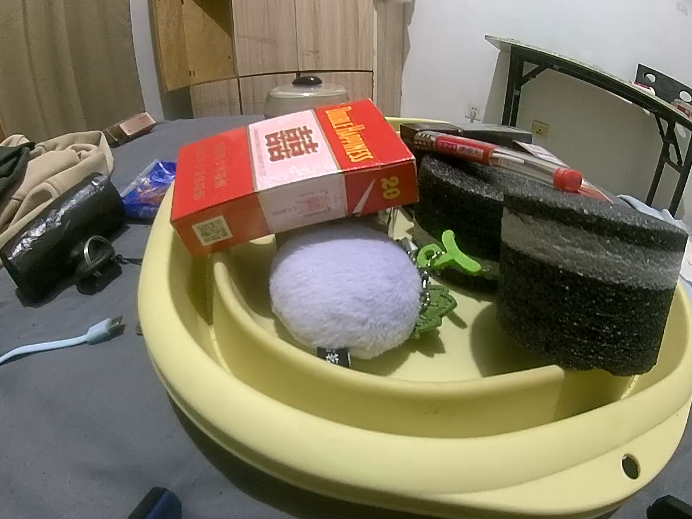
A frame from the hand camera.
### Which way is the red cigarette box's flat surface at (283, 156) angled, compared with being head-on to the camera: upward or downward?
up

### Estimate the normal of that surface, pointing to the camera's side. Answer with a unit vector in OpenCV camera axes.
x=-0.07, y=-0.62, z=-0.78

